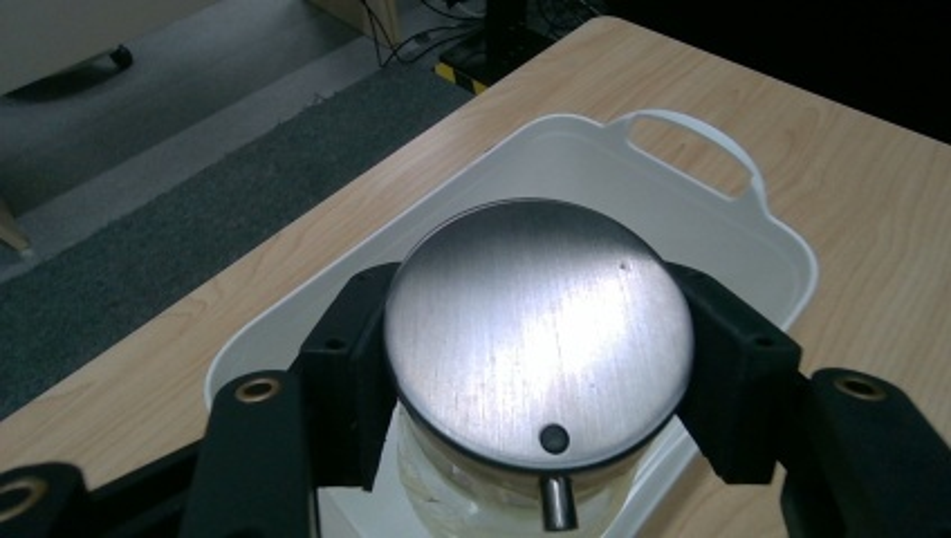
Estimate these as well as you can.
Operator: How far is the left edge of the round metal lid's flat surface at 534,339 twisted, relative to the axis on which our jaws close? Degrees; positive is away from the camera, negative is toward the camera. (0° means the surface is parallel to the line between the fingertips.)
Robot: -1
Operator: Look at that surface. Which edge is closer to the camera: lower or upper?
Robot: Lower.
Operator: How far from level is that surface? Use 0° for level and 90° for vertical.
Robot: 4°.
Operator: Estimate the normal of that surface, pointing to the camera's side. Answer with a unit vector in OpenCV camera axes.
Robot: [0.01, -0.58, -0.81]
